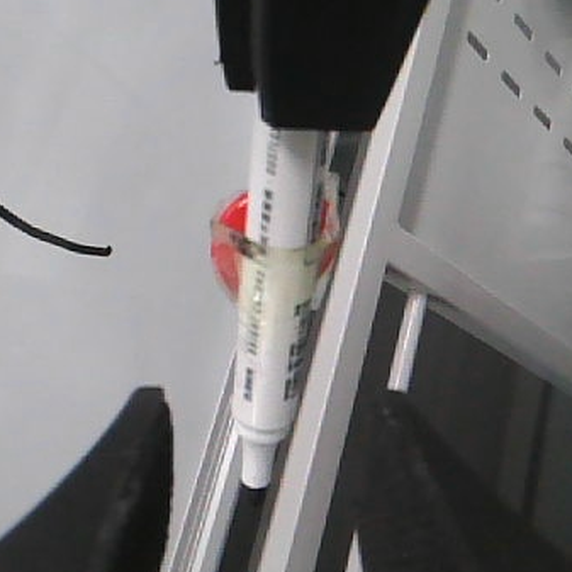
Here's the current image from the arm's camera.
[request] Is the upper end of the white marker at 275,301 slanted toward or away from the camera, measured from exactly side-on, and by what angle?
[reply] 35 degrees toward.
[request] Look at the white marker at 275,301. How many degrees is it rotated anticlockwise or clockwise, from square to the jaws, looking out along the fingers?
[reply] 2 degrees clockwise.
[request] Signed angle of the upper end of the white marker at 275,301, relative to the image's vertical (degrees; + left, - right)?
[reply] -6
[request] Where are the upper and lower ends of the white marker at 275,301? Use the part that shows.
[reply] 293,123 and 256,488
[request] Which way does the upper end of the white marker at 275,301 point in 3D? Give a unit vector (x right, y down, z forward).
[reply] x=0.09, y=-0.84, z=-0.53
